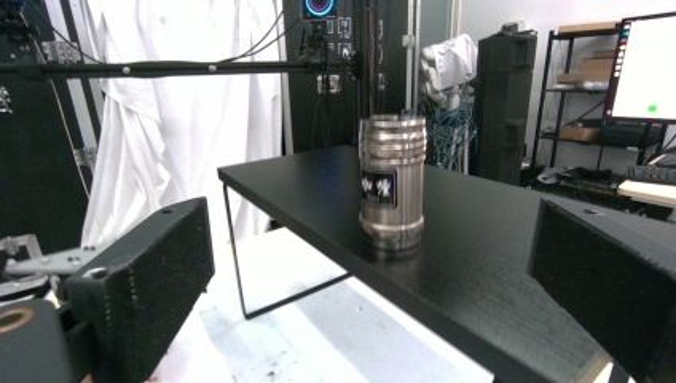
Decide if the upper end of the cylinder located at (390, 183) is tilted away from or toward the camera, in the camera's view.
Toward the camera.
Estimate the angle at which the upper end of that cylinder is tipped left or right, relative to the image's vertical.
0 degrees.
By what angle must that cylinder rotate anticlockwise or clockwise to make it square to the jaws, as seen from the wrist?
Turn it clockwise by 3 degrees.
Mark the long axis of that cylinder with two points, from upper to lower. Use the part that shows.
(390, 115) and (389, 250)
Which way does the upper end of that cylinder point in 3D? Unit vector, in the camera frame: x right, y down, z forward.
[-0.04, -0.95, -0.30]
